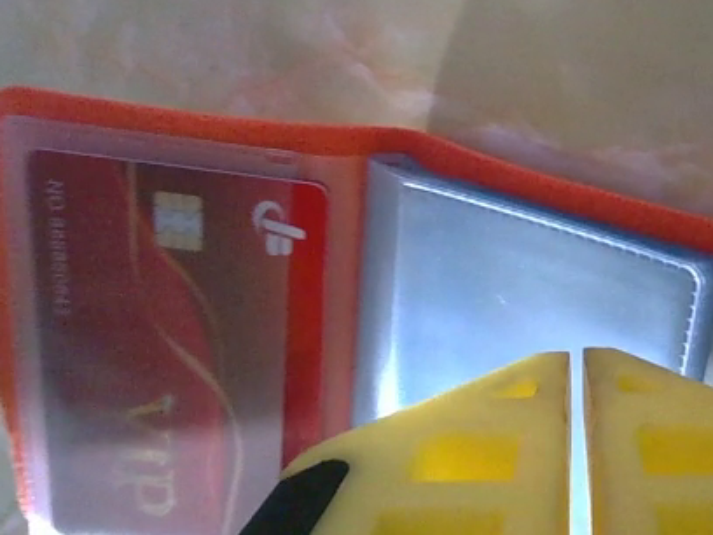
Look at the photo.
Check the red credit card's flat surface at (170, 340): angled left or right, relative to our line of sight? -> left
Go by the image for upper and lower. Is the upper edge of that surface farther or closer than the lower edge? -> closer
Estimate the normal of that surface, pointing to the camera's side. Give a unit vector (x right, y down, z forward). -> x=-0.27, y=0.46, z=-0.85
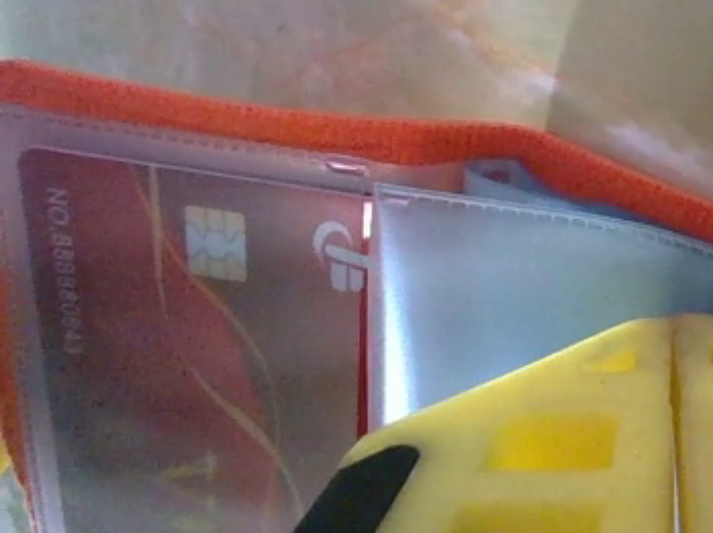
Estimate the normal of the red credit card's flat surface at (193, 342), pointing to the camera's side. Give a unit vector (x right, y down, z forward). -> x=-0.43, y=0.52, z=-0.74
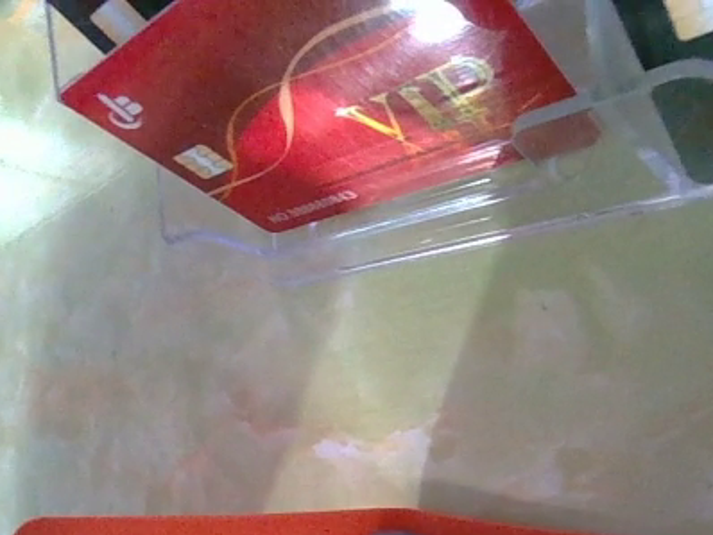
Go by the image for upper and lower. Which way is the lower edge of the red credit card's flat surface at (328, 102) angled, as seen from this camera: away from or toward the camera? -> away from the camera
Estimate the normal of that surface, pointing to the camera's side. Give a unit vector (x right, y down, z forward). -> x=-0.21, y=0.88, z=-0.42
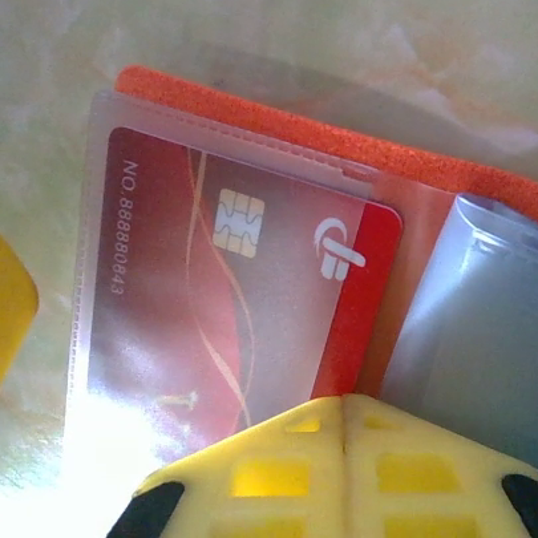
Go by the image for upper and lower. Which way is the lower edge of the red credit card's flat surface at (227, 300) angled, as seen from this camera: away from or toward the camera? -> away from the camera
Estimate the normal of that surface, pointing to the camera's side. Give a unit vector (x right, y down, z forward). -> x=-0.33, y=0.36, z=-0.87
